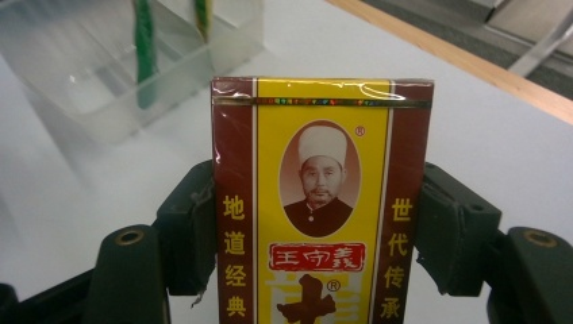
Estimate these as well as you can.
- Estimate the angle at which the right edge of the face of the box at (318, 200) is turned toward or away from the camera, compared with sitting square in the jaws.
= 0°.
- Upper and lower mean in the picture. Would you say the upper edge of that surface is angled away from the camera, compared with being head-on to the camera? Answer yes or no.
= No.
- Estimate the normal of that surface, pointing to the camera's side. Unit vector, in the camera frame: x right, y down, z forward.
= x=0.00, y=0.20, z=-0.98
